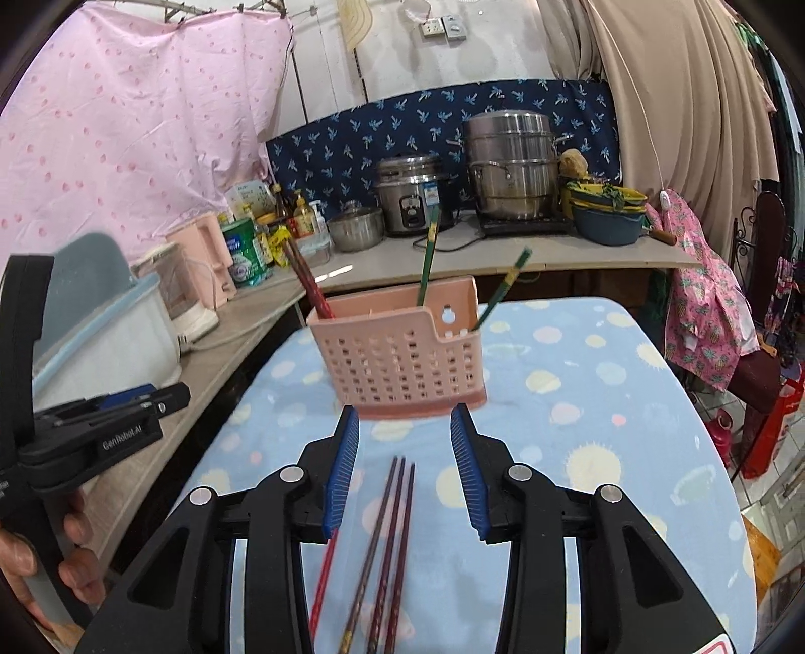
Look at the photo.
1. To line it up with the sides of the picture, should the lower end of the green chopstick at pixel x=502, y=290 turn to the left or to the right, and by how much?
Turn it 34° right.
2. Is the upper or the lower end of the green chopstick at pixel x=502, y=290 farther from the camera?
Lower.
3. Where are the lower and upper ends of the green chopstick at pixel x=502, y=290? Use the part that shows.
x=473, y=331 and x=530, y=248
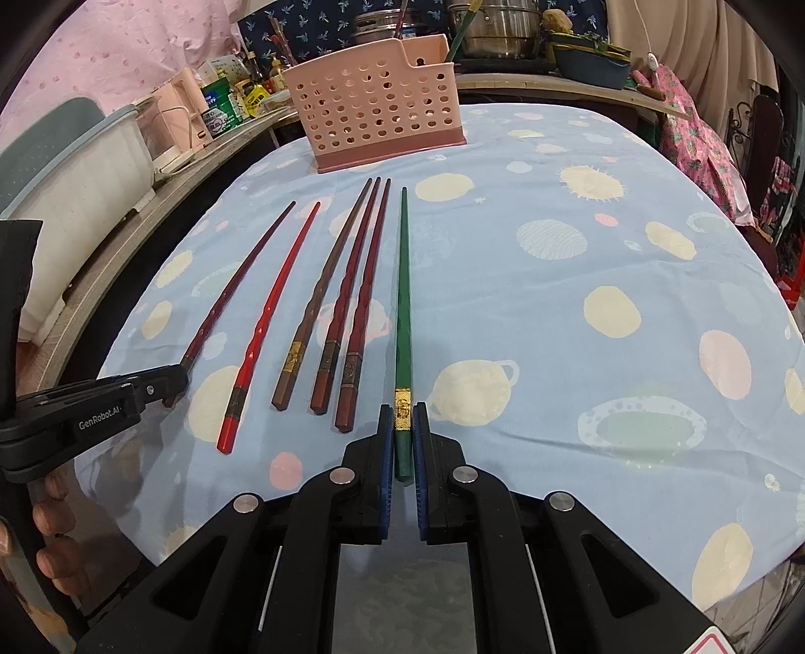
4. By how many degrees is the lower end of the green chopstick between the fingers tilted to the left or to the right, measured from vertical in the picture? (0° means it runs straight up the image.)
0°.
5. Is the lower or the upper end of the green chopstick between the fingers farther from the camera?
Upper.
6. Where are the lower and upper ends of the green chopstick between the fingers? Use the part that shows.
x=402, y=485 and x=404, y=187
